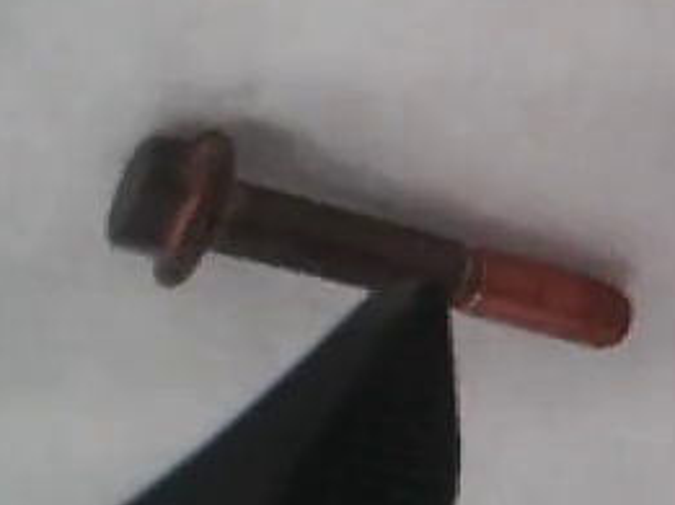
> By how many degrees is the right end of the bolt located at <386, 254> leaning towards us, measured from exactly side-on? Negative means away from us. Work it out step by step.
Ends: right <633, 317>; left <117, 187>
Axis, left to right (right, down, forward): [0.88, 0.25, 0.41]
Result: -27
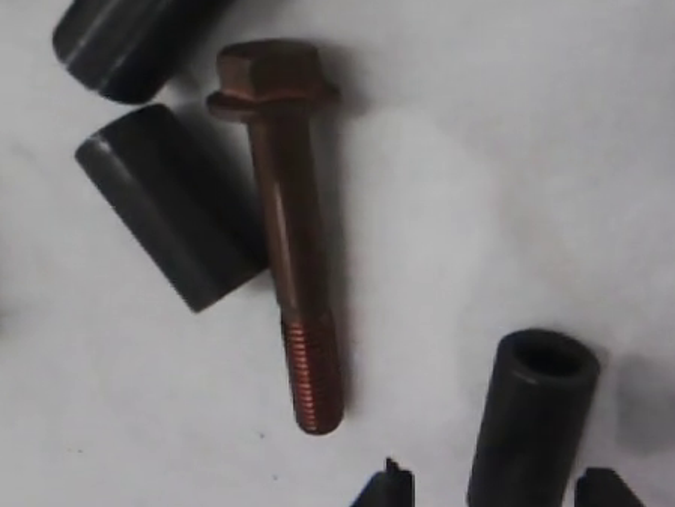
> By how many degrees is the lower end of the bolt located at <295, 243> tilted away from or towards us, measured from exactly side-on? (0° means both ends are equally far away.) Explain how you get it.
Ends: lower <325, 434>; upper <263, 40>
Axis, upper to lower (right, down, forward): [0.11, 0.91, 0.39]
Result: 24 degrees away
